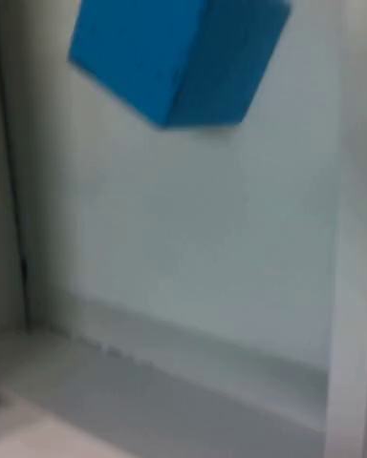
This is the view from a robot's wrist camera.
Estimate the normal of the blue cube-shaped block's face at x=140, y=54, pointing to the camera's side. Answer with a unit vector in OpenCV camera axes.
[-0.57, 0.25, -0.79]
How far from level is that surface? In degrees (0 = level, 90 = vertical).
13 degrees
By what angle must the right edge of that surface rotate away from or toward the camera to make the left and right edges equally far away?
turn it away from the camera by 38 degrees
